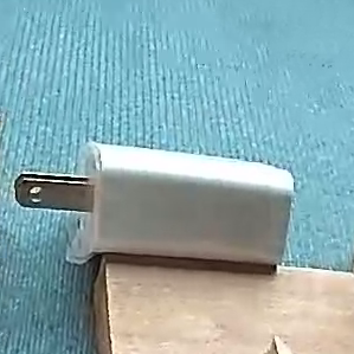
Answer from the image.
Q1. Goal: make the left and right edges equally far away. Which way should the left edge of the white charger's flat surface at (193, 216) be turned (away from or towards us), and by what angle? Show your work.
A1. Normal (right, down, forward): x=0.22, y=0.15, z=-0.96
Result: Turn it away from us by 14°

